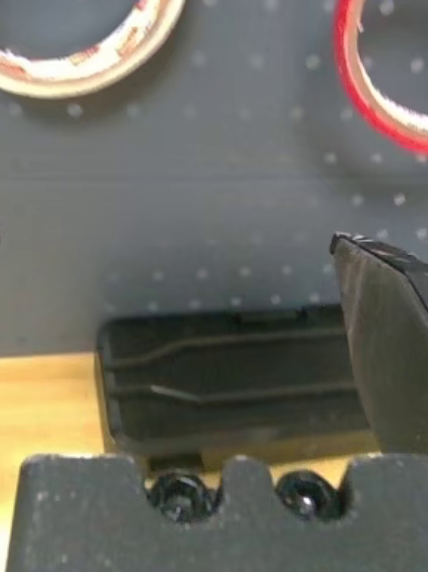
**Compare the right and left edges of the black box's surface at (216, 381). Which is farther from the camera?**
The right edge.

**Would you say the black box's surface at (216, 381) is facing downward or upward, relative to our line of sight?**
Upward.

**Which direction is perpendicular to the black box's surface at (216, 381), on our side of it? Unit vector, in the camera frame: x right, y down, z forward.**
(0.18, -0.68, -0.71)

